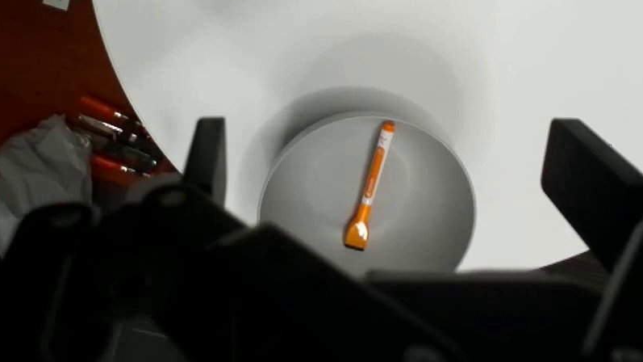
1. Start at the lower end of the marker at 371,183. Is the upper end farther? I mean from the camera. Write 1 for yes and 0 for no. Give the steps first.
Ends: upper 390,121; lower 352,248
Axis, lower to upper (right, down, forward): x=0.27, y=-0.91, z=-0.33
Result: 0
